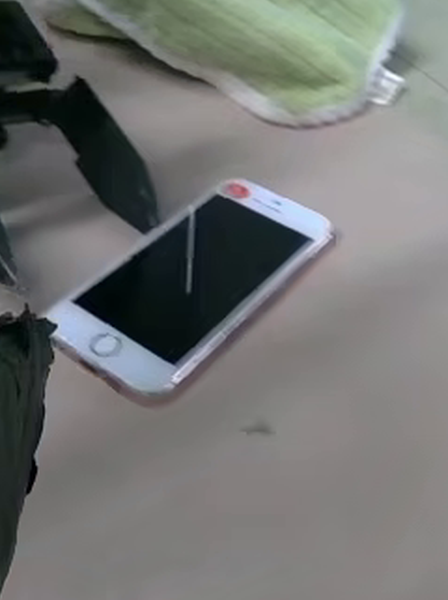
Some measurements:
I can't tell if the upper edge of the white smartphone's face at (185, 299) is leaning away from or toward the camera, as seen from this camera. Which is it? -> away
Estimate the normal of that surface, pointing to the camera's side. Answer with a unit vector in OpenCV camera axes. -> [0.04, -0.70, -0.71]
